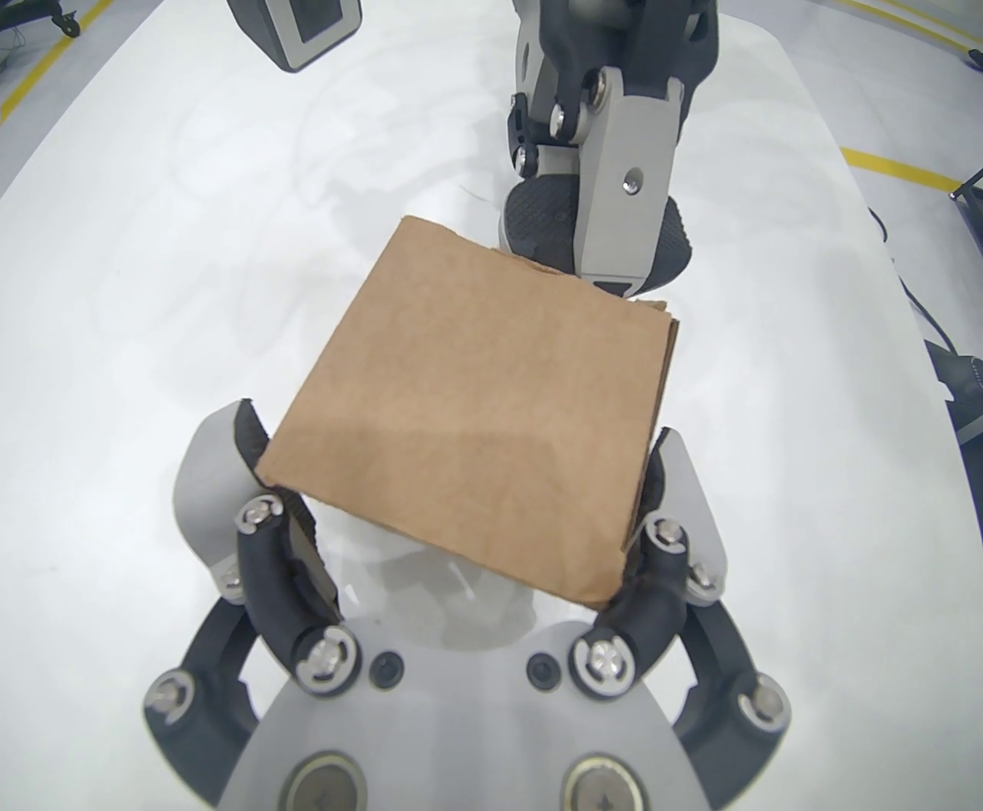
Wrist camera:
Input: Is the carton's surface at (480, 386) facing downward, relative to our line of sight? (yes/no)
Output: no
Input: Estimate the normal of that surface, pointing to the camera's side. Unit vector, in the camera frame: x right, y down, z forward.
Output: x=0.12, y=-0.27, z=-0.95
